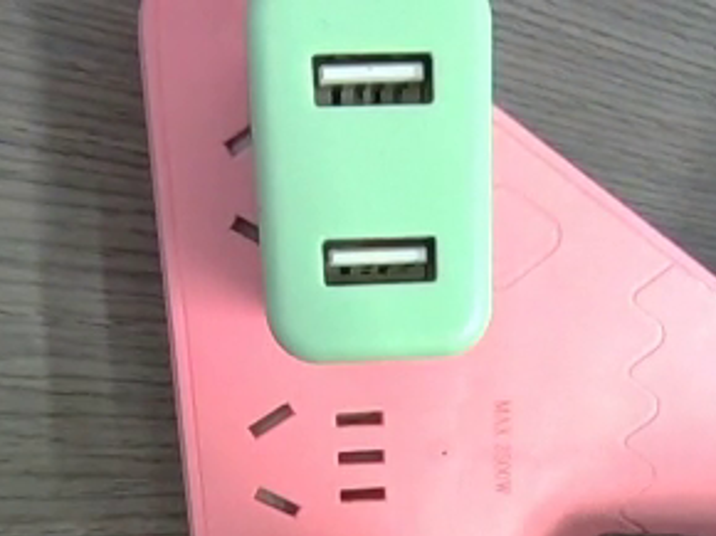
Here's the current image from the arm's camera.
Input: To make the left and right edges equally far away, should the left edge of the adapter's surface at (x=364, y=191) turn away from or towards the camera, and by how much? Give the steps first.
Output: Normal (right, down, forward): (0.02, 0.05, -1.00)
Result: turn it 2 deg away from the camera
